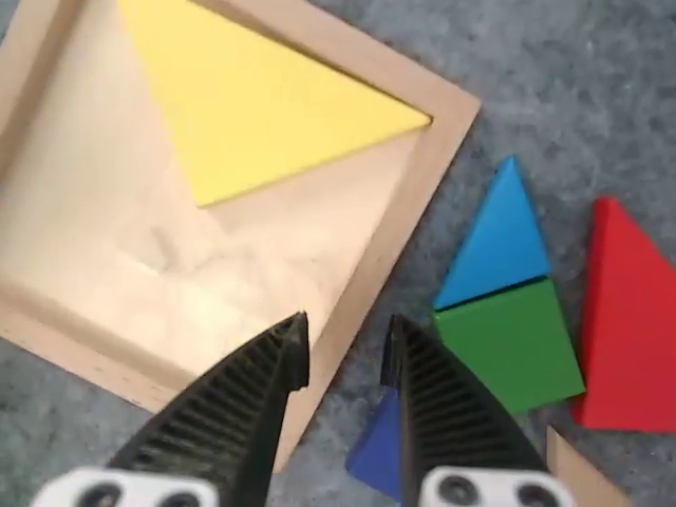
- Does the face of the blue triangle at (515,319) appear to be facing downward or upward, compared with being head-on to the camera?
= Down.
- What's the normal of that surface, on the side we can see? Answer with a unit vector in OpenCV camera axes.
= [-0.05, 0.16, -0.99]
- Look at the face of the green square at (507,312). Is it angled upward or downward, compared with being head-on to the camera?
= Down.
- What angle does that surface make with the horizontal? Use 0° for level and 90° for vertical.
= 5 degrees.
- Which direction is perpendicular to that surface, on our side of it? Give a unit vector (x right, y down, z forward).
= [-0.05, 0.15, -0.99]
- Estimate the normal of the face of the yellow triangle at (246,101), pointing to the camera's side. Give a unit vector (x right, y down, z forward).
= [-0.03, -0.01, -1.00]
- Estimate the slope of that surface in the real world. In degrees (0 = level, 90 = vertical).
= 6 degrees.
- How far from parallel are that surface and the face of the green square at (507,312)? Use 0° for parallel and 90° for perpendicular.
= 10 degrees.
